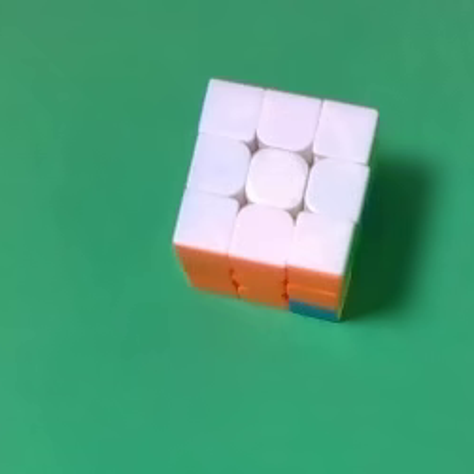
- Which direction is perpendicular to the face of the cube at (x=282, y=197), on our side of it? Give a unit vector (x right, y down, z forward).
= [-0.10, -0.29, -0.95]
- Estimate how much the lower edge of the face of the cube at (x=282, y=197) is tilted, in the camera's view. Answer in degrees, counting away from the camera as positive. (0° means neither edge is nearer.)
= -19
